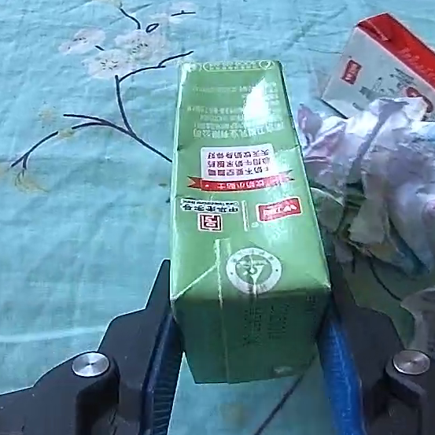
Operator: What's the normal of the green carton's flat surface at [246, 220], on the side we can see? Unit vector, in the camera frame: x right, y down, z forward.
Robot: (-0.09, -0.60, -0.79)
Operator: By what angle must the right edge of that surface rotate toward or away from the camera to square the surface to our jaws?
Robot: Turn it away from the camera by 3 degrees.
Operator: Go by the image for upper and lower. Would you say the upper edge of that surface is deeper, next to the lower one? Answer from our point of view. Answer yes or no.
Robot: Yes.
